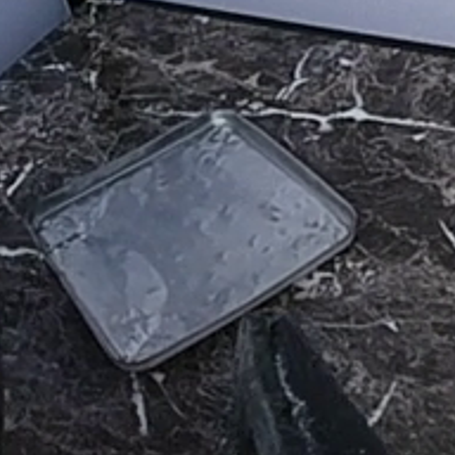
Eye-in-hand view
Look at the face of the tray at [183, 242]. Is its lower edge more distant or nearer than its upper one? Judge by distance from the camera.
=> Nearer
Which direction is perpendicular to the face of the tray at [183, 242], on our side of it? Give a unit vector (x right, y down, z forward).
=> [-0.20, -0.66, -0.72]
